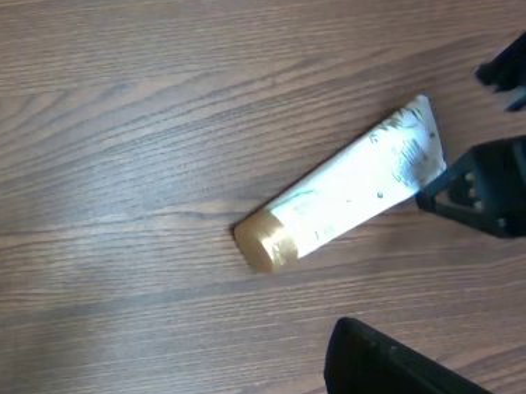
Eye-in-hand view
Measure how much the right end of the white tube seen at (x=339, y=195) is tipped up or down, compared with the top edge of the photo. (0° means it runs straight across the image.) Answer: 35 degrees up
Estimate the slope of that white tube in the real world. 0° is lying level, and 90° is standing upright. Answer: 5 degrees
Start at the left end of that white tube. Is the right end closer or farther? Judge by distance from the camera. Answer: Farther
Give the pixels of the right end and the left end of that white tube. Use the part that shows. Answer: (x=449, y=118) and (x=248, y=260)
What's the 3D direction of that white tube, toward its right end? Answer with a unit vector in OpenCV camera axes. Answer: x=0.72, y=-0.52, z=0.47
